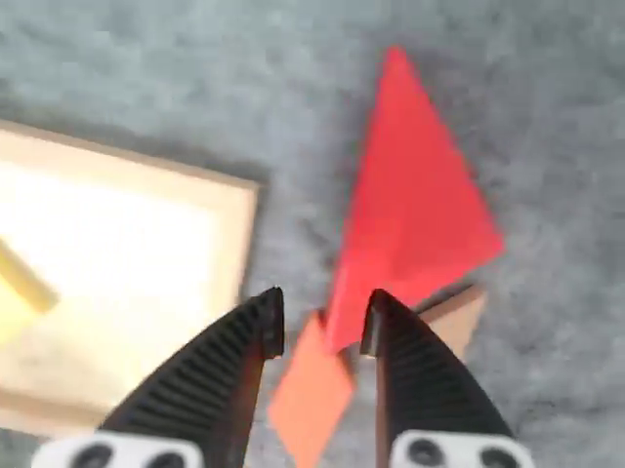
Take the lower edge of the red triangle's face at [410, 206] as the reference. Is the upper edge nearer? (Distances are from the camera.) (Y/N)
Y

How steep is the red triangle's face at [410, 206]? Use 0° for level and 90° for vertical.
1°

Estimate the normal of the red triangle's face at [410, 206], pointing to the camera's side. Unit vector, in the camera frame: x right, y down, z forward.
x=-0.03, y=0.41, z=-0.91

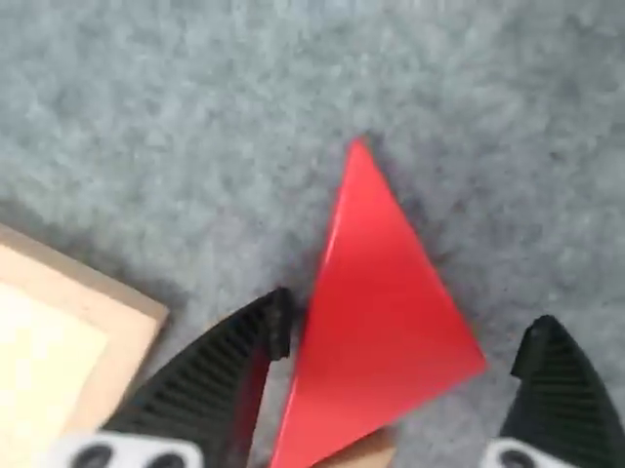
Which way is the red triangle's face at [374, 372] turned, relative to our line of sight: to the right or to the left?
right

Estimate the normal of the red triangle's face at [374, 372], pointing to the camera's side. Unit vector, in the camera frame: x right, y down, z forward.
x=0.08, y=0.32, z=-0.95

